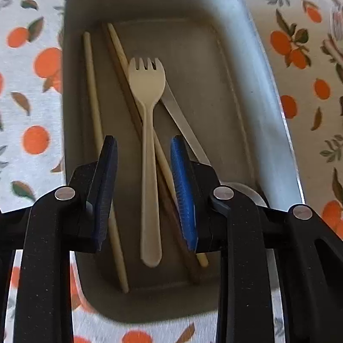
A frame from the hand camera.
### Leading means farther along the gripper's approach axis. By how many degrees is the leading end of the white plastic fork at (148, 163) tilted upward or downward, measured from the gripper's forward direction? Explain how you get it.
Ends: upper (146, 58); lower (151, 267)
Axis, lower to upper (right, down, forward): (-0.03, -0.99, -0.11)
Fingers: (-0.10, -0.58, 0.81)
Result: 60° upward

